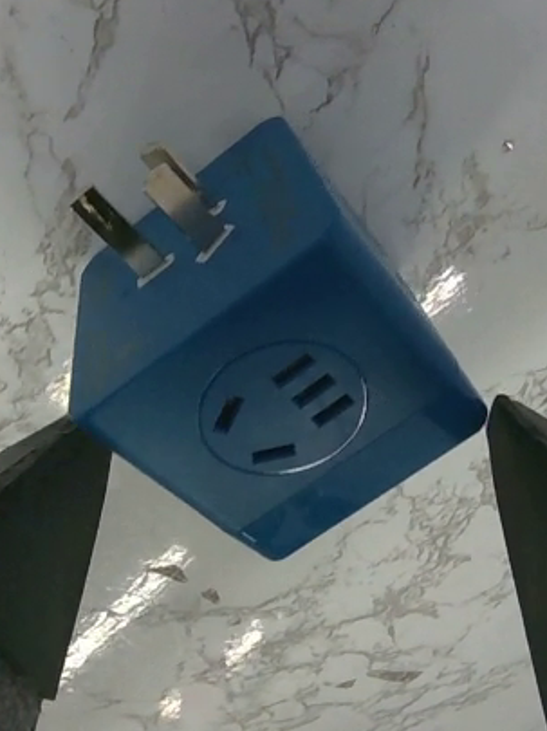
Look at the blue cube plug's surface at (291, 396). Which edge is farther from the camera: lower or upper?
the lower edge

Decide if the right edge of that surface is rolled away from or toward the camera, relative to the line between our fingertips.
away from the camera

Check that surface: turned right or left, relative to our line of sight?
right

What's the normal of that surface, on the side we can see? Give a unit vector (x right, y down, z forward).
[0.19, 0.59, -0.79]

